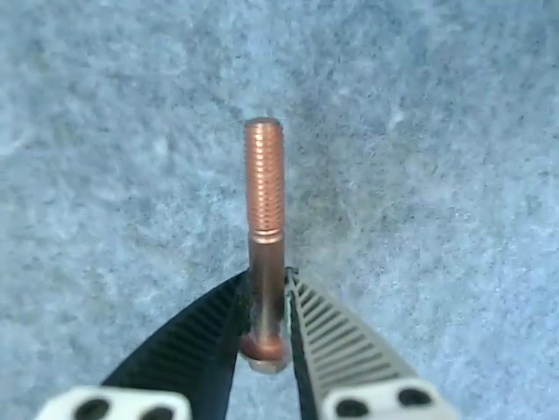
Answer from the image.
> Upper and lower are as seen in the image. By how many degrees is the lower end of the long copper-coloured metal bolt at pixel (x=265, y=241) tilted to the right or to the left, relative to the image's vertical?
1° right
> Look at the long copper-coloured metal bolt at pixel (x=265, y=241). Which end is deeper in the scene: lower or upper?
lower
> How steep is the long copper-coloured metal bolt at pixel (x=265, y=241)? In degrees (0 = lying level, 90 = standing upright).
4°
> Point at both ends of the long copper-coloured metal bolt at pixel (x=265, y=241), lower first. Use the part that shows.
(x=267, y=372) and (x=264, y=117)
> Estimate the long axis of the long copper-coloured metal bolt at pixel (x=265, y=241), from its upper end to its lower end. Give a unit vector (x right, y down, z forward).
(0.00, 0.92, 0.39)
